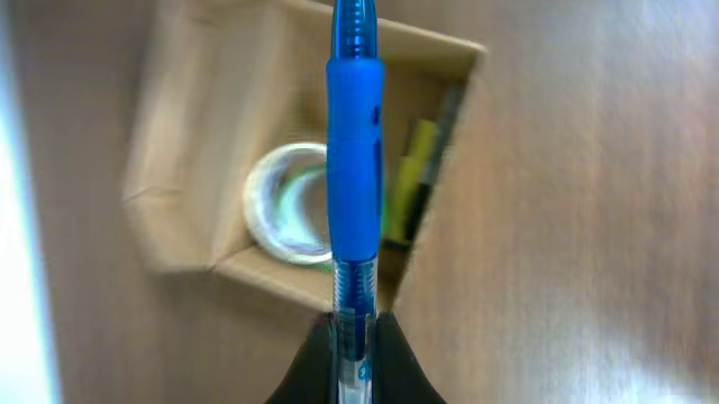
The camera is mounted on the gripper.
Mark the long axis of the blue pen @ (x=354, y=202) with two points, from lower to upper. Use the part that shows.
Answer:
(x=355, y=403) and (x=353, y=0)
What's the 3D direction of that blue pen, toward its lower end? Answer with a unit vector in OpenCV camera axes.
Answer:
x=0.00, y=0.93, z=0.36
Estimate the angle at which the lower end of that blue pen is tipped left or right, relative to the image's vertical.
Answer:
0°.
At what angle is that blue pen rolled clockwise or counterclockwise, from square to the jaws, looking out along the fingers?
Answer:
1° counterclockwise.
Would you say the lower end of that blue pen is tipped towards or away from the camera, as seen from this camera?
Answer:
Away from the camera.
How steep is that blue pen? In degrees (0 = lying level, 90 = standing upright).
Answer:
14°.
